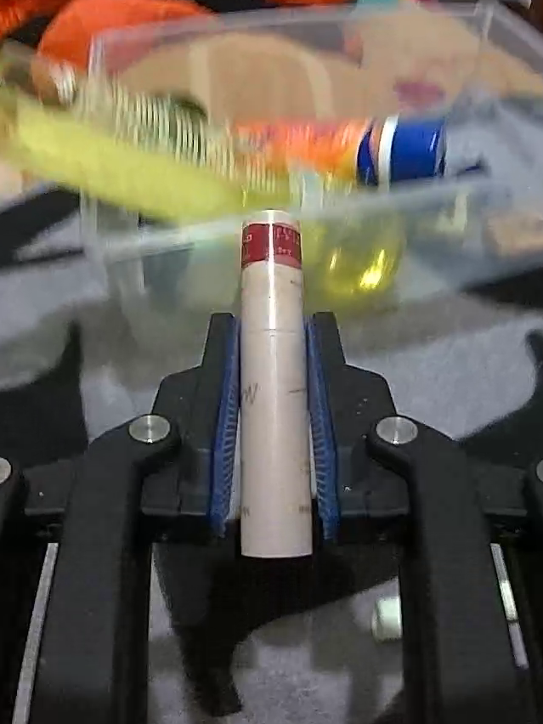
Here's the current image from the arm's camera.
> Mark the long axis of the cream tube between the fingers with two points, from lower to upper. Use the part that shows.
<278, 559> and <275, 211>
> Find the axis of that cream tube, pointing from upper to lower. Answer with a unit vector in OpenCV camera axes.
x=0.00, y=0.93, z=-0.36
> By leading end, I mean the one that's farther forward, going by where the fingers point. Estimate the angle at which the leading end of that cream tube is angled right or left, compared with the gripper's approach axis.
0 degrees
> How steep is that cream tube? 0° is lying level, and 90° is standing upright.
8 degrees
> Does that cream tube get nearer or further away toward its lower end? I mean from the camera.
nearer
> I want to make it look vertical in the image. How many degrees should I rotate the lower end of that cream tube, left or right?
0 degrees
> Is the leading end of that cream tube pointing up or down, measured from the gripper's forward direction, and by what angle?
up by 36 degrees
